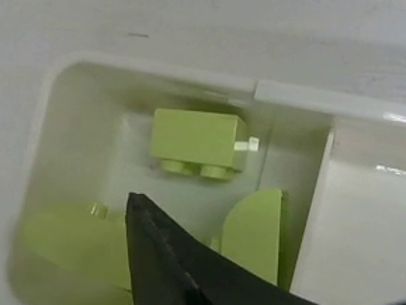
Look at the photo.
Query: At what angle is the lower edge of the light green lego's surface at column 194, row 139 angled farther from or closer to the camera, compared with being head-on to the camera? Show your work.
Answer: Normal (right, down, forward): [-0.22, -0.03, -0.97]
Result: closer to the camera by 3 deg
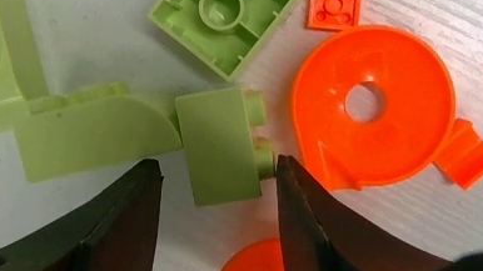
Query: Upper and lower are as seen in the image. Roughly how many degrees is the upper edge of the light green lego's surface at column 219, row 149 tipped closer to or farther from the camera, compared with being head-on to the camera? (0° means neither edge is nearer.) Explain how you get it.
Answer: Normal (right, down, forward): [-0.12, 0.19, -0.98]
Result: closer to the camera by 13 deg
